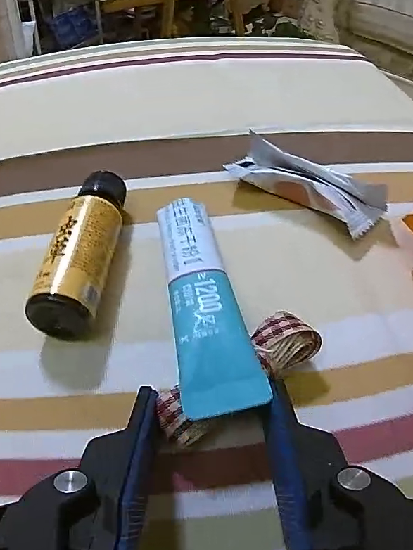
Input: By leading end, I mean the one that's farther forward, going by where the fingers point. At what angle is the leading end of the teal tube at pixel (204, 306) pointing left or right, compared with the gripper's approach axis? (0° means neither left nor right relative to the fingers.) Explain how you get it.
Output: Ends: upper (180, 198); lower (228, 415)
Axis, lower to upper (right, down, forward): (-0.16, -0.67, 0.72)
Fingers: (0.00, -0.22, 0.97)
Result: 11 deg left
